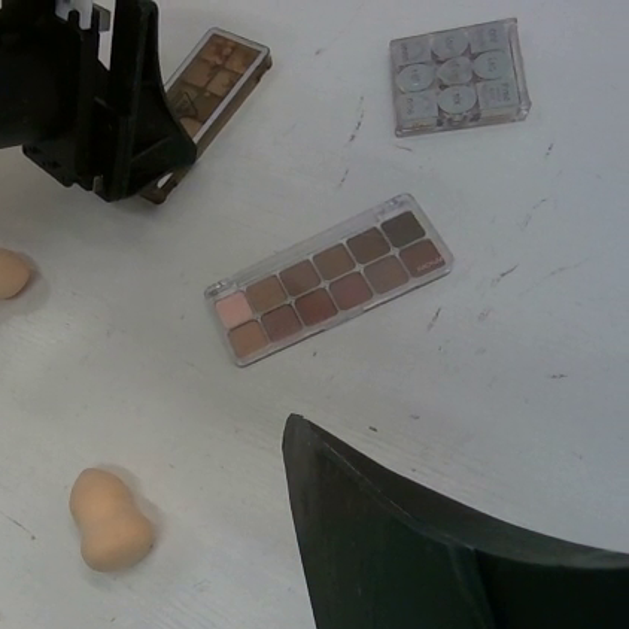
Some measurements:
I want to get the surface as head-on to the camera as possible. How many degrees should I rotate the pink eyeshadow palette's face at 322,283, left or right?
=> turn it 3° right
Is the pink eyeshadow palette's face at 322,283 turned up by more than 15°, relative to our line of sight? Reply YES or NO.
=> YES
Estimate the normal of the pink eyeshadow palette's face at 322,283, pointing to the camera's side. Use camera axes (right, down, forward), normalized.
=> [-0.06, -0.38, -0.92]
